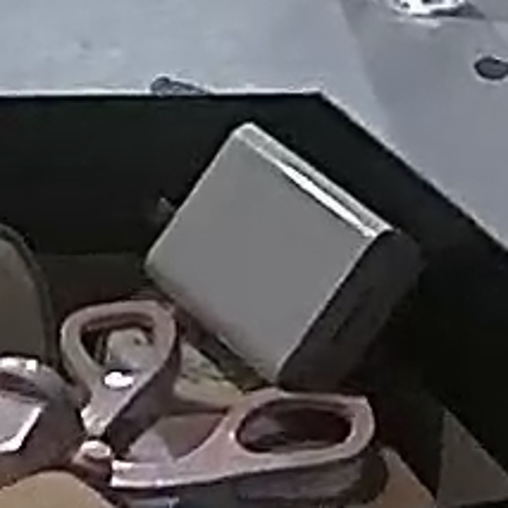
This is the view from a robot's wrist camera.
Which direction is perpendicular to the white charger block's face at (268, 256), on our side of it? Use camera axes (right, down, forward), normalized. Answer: (-0.48, -0.26, -0.84)
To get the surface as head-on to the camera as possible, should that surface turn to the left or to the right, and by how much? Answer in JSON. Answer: {"turn": "right", "degrees": 29}
